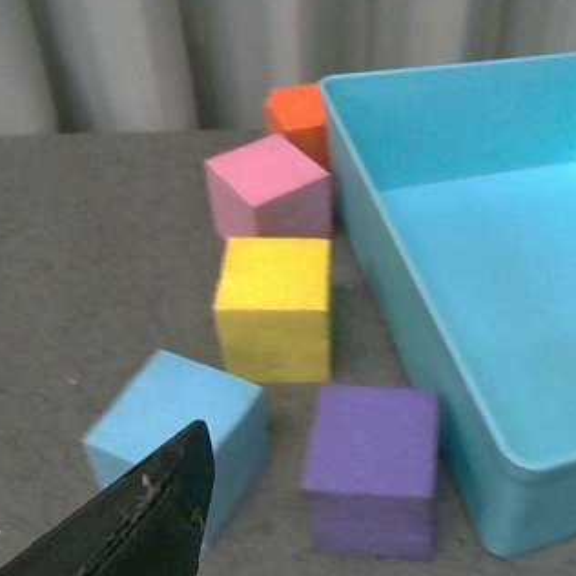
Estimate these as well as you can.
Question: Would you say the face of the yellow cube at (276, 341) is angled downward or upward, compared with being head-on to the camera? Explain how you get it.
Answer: Normal (right, down, forward): (-0.09, 0.71, -0.70)
Result: downward

